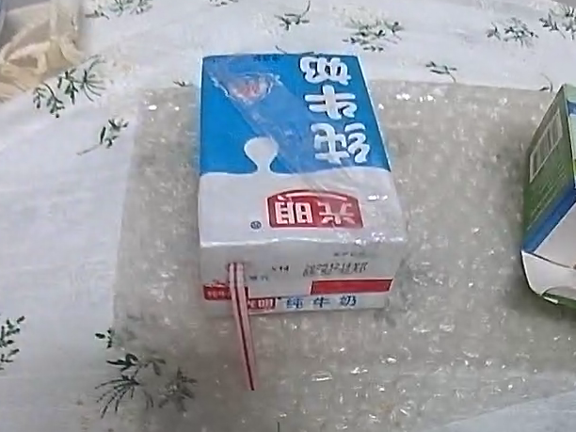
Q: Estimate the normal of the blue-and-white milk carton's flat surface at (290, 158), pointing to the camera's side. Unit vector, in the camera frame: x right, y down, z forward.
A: [0.06, -0.65, -0.75]
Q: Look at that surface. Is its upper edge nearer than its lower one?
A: No.
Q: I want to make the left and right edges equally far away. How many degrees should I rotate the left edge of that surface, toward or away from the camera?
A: Turn it away from the camera by 6 degrees.
